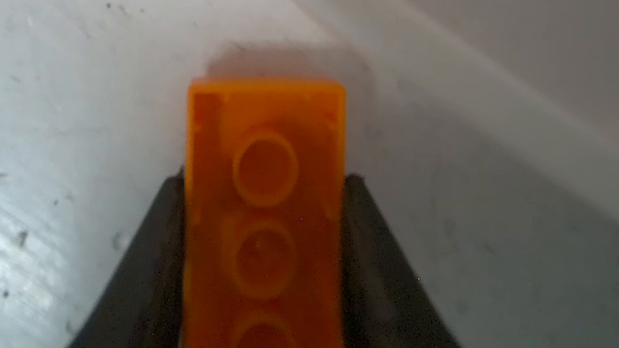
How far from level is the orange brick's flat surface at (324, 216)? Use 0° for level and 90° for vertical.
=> 7°
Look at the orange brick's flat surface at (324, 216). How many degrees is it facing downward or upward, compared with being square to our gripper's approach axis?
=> 37° up
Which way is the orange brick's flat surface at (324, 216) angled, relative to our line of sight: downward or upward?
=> down
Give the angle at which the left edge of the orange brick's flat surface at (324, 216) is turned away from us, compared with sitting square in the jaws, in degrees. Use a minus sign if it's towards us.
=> -2
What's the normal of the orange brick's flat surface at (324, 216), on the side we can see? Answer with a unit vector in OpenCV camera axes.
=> (0.14, 0.27, -0.95)
